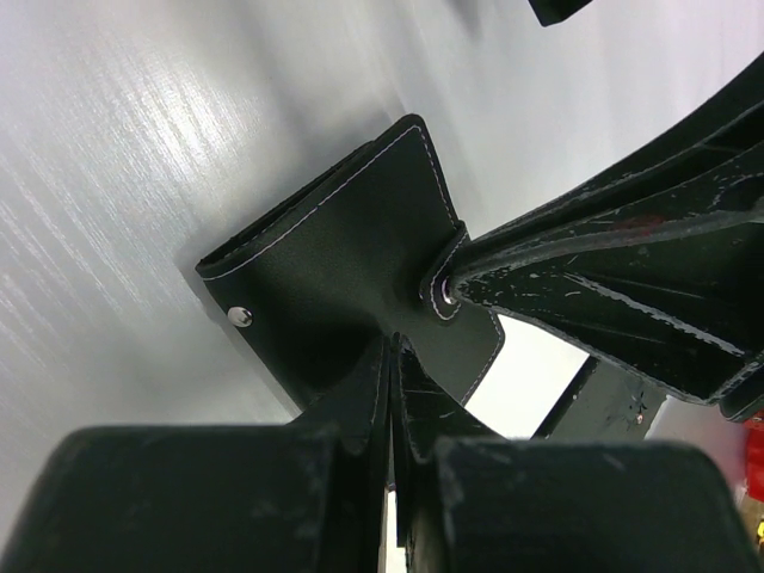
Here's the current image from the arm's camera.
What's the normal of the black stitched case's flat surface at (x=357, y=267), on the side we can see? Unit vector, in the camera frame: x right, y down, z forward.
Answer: (0.60, 0.20, -0.77)
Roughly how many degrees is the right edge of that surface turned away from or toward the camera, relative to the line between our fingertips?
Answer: 39 degrees away from the camera.
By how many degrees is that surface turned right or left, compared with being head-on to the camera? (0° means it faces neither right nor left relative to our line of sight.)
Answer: 35 degrees right.
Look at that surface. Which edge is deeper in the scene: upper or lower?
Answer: The lower edge.
